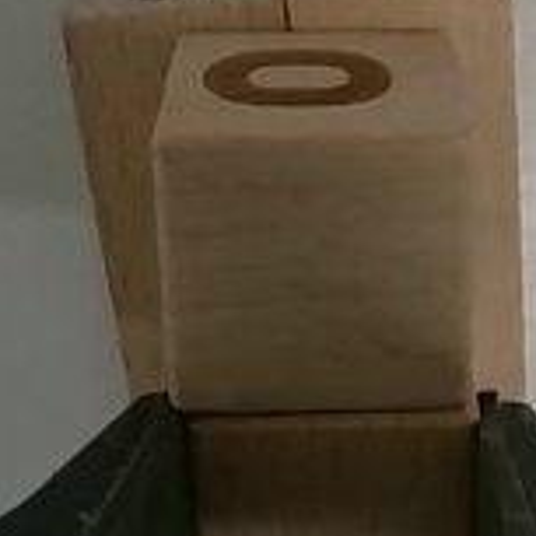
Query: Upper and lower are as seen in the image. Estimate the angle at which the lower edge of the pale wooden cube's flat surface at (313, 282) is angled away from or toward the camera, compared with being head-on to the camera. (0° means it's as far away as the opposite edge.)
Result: Away by 27°
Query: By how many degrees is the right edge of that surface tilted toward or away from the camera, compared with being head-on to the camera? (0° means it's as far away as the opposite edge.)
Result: Toward by 2°
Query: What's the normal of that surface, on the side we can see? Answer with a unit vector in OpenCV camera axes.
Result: x=-0.06, y=0.45, z=-0.89
